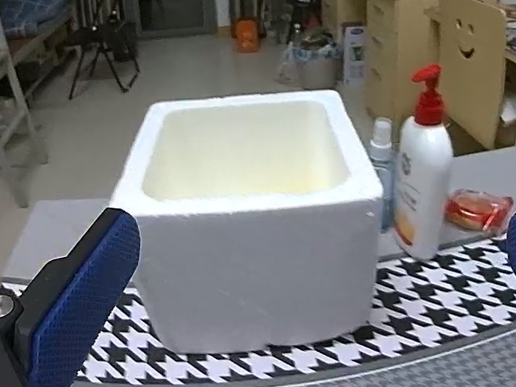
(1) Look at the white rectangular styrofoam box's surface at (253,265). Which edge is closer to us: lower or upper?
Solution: upper
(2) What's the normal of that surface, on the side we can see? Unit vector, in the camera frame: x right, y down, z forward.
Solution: (0.05, 0.61, -0.79)
